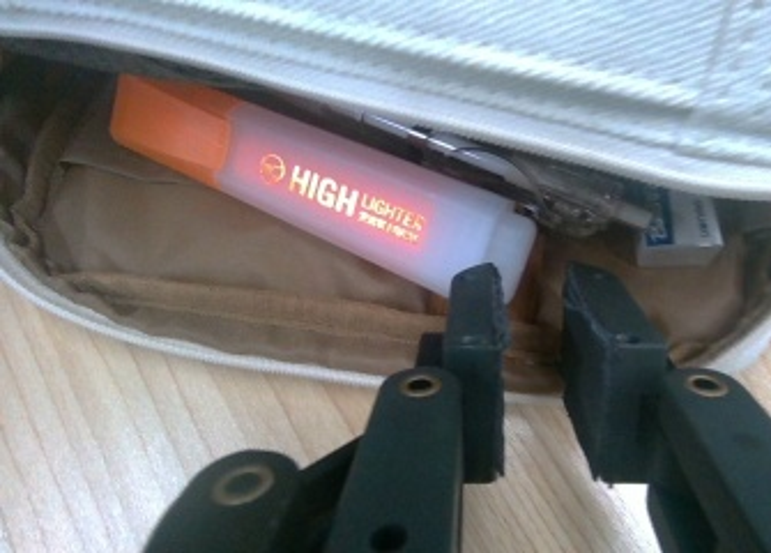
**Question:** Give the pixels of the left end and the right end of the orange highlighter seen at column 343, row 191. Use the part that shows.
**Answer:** column 112, row 98 and column 524, row 265

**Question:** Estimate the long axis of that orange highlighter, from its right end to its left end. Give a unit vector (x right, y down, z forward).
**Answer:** x=-0.87, y=-0.38, z=0.33

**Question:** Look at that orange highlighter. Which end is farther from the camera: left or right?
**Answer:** The left end

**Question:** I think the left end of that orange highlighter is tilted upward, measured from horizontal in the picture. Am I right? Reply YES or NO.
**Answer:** YES

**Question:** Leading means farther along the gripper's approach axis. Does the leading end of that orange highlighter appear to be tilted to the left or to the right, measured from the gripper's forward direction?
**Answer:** To the left

